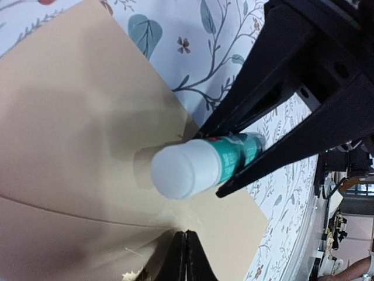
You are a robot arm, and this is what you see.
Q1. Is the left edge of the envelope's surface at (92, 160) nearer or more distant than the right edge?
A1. Nearer

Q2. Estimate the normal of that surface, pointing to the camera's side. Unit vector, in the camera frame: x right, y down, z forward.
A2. x=0.69, y=-0.02, z=-0.72

